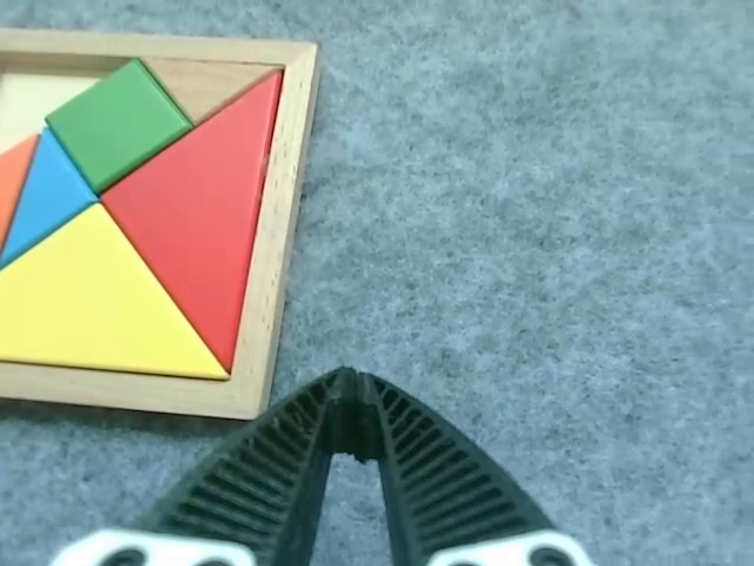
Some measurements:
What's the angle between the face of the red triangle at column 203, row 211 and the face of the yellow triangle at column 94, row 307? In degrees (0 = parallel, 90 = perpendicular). 1 deg
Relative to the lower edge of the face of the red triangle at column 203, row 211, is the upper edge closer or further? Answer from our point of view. further
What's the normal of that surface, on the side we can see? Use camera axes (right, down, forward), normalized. [-0.04, -0.29, -0.96]
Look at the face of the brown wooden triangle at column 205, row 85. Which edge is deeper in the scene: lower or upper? upper
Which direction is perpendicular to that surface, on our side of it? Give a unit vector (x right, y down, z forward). [-0.05, -0.31, -0.95]
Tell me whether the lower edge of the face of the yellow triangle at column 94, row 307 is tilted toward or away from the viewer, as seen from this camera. toward
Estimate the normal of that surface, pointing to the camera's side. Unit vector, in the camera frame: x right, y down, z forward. [-0.05, -0.27, -0.96]
